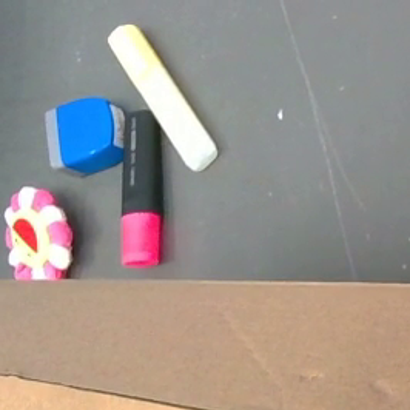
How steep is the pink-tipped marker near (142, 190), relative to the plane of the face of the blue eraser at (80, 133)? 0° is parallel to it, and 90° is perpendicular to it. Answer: 3 degrees
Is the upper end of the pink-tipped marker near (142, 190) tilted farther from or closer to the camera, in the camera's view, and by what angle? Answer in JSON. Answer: {"direction": "farther", "degrees": 22}
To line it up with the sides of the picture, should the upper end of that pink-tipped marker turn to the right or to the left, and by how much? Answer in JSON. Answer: {"turn": "none", "degrees": 0}
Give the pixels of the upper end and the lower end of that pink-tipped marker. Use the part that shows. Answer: (142, 110) and (142, 267)
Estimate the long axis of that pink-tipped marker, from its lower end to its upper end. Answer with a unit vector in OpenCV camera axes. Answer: x=0.04, y=-0.93, z=0.35
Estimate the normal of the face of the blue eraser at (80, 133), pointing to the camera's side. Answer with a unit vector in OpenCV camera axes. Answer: x=-0.59, y=-0.25, z=-0.76
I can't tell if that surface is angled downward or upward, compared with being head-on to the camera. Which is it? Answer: up
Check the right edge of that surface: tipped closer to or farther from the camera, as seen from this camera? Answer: closer
